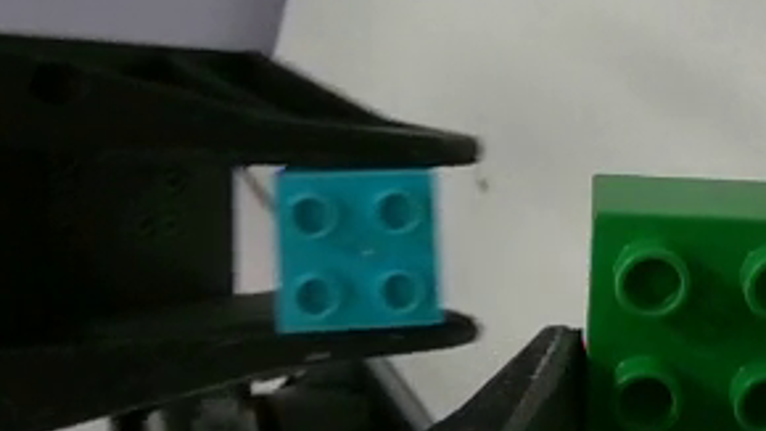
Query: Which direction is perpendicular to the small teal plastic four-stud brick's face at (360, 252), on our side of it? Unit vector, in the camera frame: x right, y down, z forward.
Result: [-0.10, 0.19, -0.98]
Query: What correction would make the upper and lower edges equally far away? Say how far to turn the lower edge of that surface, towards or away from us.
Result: Turn it 13 degrees towards us
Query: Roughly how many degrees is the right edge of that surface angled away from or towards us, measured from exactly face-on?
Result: 7 degrees towards
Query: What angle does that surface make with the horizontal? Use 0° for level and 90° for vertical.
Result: 57 degrees
